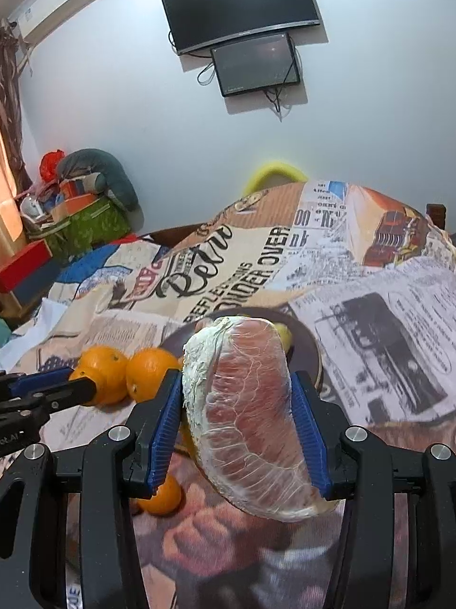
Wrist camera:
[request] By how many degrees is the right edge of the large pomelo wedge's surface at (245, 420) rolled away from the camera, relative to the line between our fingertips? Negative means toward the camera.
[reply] 23
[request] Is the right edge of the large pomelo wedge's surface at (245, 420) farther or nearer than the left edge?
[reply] Farther
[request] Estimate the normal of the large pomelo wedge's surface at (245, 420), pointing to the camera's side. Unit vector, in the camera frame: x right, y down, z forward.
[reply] x=0.38, y=-0.18, z=-0.91
